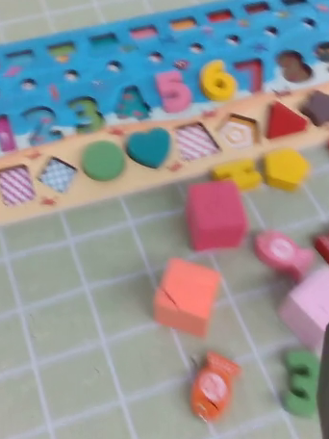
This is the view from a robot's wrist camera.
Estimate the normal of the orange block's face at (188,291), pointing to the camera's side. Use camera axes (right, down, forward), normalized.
x=0.03, y=-0.50, z=-0.87
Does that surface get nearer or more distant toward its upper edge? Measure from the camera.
More distant.
